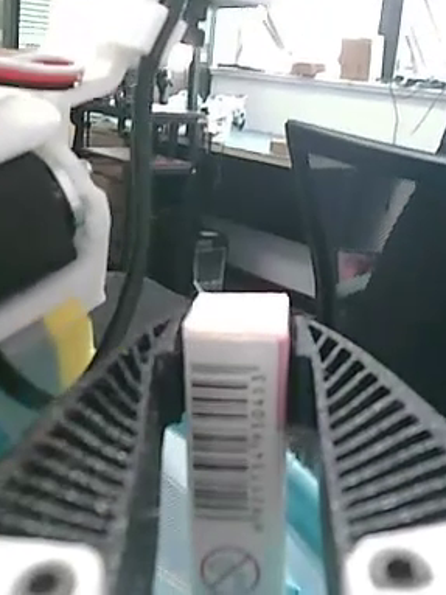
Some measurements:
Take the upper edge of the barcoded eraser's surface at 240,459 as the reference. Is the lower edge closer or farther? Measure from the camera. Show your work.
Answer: Normal (right, down, forward): x=-0.10, y=0.36, z=-0.93
Result: Farther
